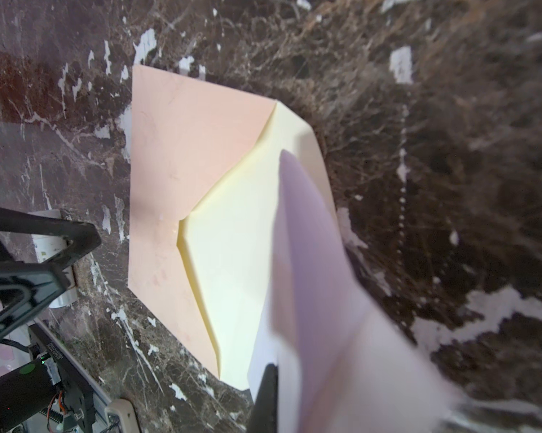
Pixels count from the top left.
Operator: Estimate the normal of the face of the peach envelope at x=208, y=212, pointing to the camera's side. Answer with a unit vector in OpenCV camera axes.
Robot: x=-0.55, y=0.16, z=-0.82
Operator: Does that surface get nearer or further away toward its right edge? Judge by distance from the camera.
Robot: Nearer
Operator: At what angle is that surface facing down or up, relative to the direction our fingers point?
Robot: 16 degrees up
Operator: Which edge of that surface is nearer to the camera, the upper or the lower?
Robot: Upper
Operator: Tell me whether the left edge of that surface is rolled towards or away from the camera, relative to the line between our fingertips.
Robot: Away
